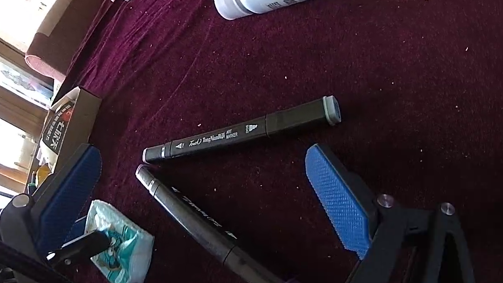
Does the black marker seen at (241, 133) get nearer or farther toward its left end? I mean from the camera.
farther
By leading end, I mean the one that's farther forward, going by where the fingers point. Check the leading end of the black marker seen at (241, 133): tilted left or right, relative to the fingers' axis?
left
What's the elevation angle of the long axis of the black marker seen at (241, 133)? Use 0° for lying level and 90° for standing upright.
1 deg
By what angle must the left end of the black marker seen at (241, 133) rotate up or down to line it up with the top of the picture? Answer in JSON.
{"turn": "up", "degrees": 15}
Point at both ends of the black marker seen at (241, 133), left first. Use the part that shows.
(141, 155) and (338, 103)
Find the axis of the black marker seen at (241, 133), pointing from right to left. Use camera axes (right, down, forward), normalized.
x=-0.84, y=0.20, z=0.50
